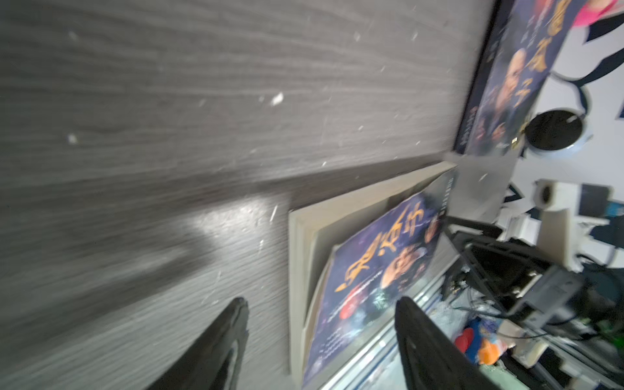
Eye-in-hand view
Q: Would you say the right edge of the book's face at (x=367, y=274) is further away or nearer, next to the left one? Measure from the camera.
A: further away
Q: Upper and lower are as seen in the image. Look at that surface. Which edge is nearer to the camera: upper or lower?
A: the upper edge
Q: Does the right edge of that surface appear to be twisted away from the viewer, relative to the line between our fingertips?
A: yes
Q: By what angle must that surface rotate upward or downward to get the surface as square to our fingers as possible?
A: turn it upward by 4 deg
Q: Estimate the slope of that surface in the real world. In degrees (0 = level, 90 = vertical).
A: 7 deg
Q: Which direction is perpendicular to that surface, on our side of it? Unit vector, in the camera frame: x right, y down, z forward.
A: x=0.64, y=0.41, z=-0.65
